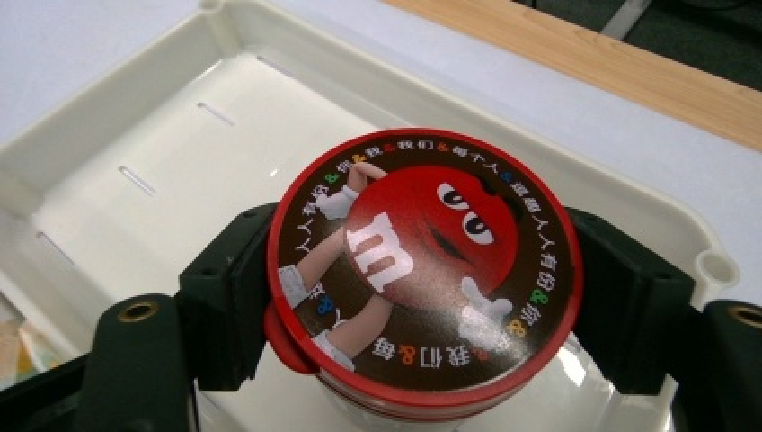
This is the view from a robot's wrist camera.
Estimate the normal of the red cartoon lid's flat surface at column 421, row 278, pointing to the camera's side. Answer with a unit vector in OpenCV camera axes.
x=0.02, y=-0.53, z=-0.85

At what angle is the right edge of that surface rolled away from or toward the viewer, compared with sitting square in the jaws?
away from the viewer by 1°

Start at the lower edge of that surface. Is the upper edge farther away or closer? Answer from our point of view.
farther away

